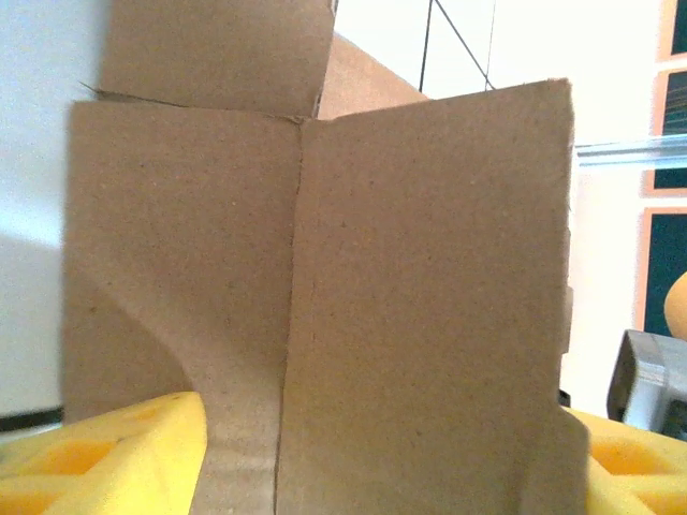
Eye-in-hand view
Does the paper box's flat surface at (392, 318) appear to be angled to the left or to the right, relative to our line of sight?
to the left

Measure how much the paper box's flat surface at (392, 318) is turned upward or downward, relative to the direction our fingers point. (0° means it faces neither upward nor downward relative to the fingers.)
24 deg upward

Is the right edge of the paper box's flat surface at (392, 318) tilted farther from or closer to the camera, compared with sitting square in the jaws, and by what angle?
32 deg closer to the camera

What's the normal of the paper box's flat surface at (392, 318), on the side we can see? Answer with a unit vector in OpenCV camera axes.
(-0.54, 0.04, -0.84)

